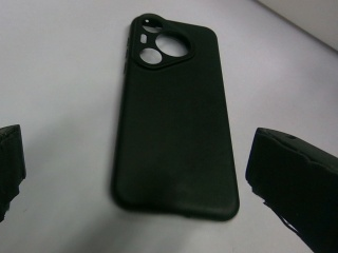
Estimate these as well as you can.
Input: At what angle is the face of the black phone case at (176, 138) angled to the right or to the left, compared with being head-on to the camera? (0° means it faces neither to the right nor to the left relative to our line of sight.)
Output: 22° right.
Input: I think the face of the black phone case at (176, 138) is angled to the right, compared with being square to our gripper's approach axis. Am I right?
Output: Yes.
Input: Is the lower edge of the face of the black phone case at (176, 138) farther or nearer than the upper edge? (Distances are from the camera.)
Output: Nearer.
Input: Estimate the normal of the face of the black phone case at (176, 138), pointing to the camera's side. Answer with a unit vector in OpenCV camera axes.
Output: x=0.31, y=-0.45, z=-0.84
